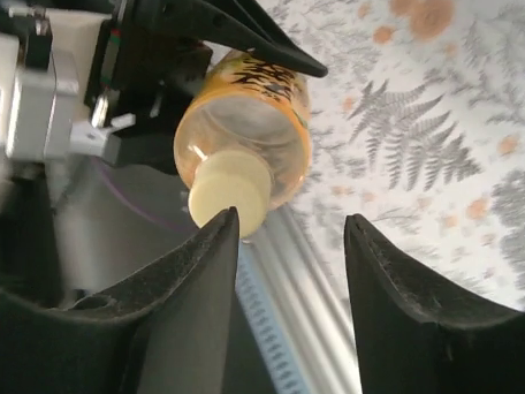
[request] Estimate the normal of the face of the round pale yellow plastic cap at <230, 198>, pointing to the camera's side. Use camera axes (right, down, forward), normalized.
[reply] [-0.06, 0.45, -0.89]
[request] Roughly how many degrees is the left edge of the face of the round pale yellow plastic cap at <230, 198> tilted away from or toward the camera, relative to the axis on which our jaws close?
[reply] 1° toward
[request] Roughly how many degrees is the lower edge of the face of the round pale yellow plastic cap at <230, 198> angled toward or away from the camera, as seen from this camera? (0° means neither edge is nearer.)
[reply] 27° away
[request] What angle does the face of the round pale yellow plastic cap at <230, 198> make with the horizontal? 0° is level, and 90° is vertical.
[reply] 54°
